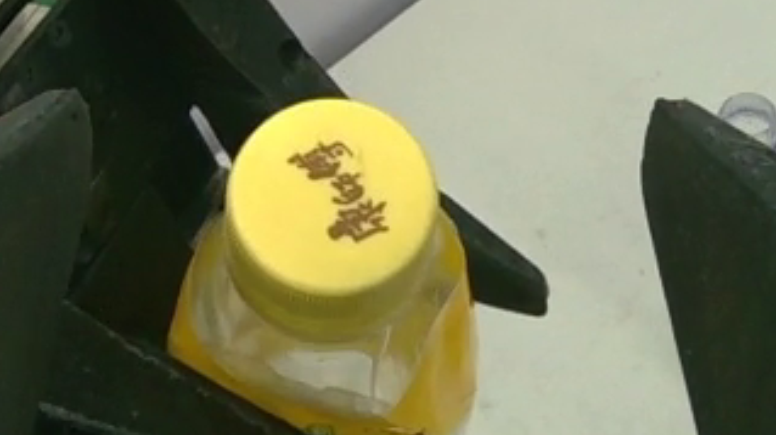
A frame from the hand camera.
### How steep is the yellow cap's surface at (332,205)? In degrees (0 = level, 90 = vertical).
18°

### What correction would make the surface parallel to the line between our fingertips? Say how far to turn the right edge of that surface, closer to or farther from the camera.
turn it closer to the camera by 1°

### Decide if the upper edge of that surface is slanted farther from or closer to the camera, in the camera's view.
farther

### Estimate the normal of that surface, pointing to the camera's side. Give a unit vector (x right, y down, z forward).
[0.03, -0.32, -0.95]

